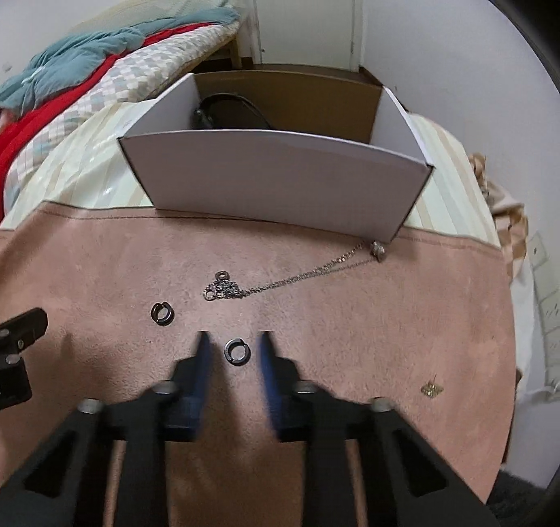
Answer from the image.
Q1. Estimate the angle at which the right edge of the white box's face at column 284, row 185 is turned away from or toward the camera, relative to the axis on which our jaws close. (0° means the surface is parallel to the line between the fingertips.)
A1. Toward by 14°.

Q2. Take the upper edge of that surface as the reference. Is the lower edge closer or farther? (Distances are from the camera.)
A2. Farther.

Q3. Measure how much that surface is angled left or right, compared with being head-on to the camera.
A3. Left by 10°.

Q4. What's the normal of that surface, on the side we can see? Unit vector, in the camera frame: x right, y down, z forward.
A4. x=-0.17, y=0.85, z=-0.50

